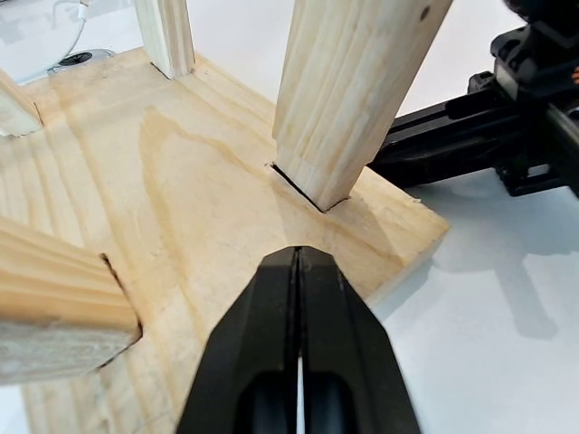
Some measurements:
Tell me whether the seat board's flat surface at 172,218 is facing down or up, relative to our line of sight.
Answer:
Up.
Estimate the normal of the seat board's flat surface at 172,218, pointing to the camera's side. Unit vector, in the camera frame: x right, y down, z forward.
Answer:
x=-0.06, y=-0.59, z=-0.81
